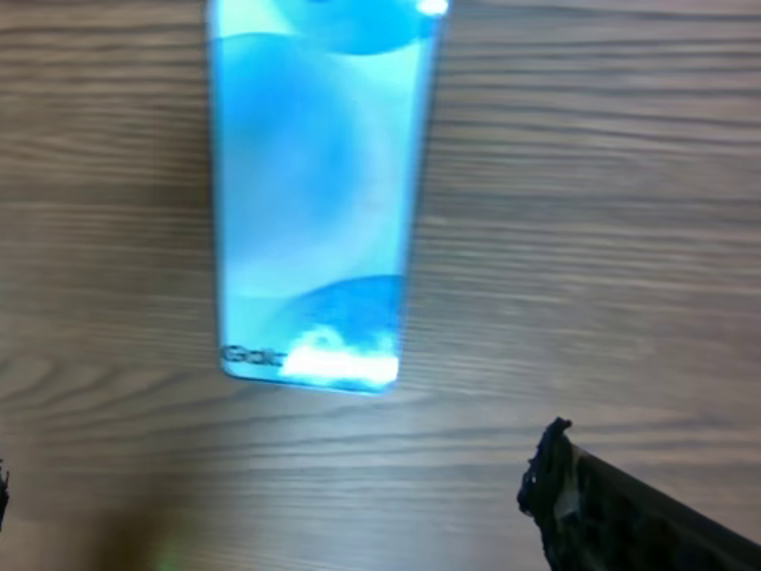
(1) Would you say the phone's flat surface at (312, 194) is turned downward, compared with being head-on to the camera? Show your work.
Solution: Normal (right, down, forward): [0.02, 0.41, -0.91]
Result: Yes.
